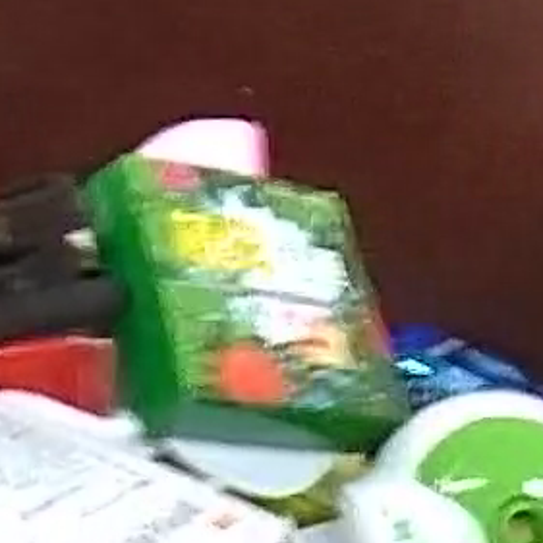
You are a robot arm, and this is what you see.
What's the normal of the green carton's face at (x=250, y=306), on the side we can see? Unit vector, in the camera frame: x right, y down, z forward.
x=0.58, y=-0.47, z=-0.67
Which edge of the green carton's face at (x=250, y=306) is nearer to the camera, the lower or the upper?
The lower edge.
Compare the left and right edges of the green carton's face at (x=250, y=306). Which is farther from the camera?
The right edge.
